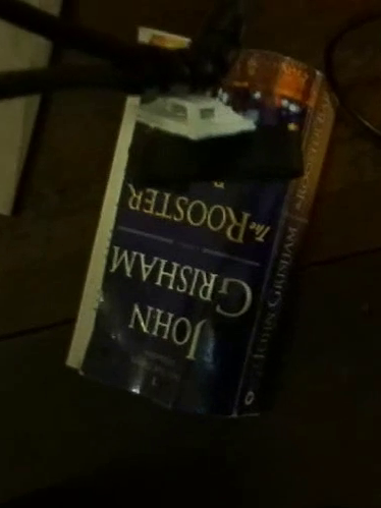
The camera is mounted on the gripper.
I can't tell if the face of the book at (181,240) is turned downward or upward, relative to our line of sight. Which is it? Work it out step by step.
Normal (right, down, forward): (-0.63, -0.15, -0.76)
Result: up
